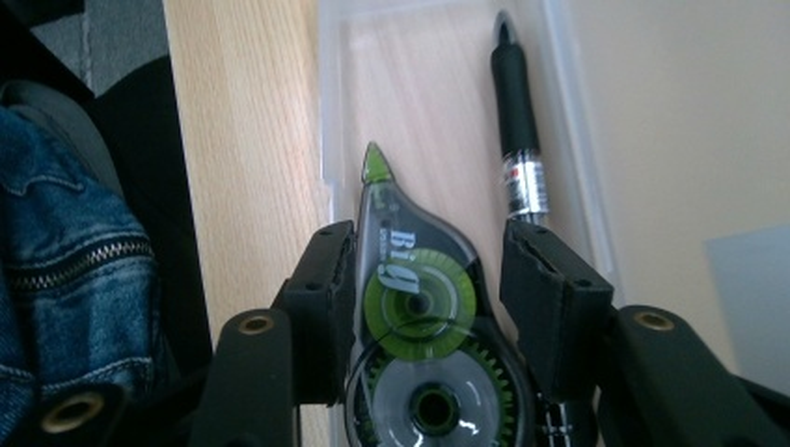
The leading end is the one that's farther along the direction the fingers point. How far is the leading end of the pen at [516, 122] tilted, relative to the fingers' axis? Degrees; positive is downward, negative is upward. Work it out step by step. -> Ends: upper [500, 12]; lower [530, 223]
Axis, lower to upper (right, down, forward): (-0.06, -0.97, 0.23)
Fingers: (-0.01, -0.31, 0.95)
Result: -59
